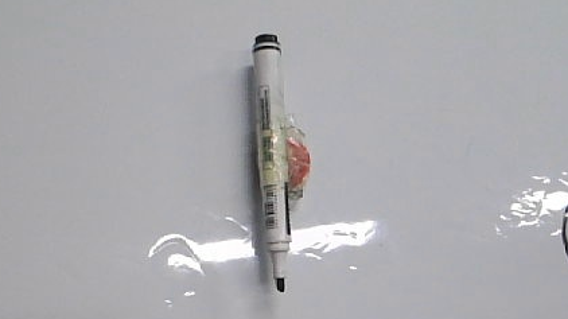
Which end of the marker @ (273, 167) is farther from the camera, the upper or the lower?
upper
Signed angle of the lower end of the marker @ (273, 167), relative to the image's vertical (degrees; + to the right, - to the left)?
3
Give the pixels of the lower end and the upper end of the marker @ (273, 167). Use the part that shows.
(280, 291) and (266, 34)
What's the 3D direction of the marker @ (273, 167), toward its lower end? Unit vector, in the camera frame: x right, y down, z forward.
x=0.06, y=0.98, z=-0.20
